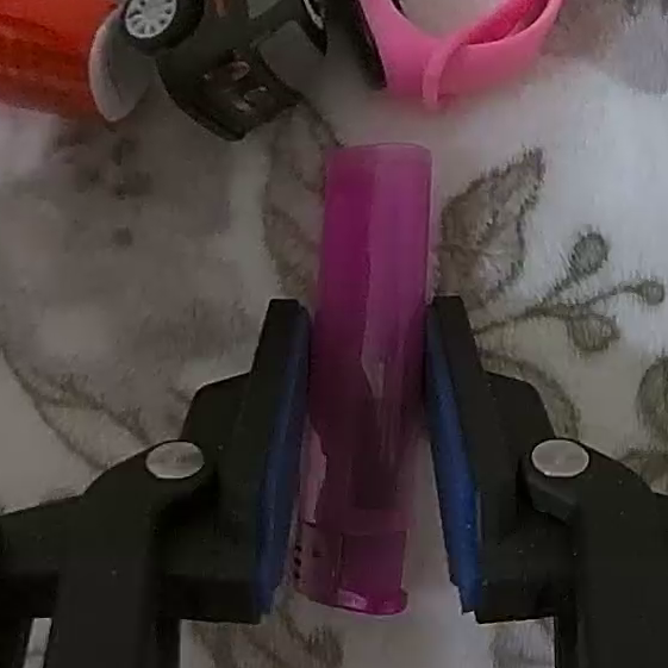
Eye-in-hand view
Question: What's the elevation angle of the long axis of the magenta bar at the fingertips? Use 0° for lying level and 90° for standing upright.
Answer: 2 degrees.

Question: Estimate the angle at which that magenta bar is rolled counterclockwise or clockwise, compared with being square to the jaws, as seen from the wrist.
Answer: Clockwise by 6 degrees.

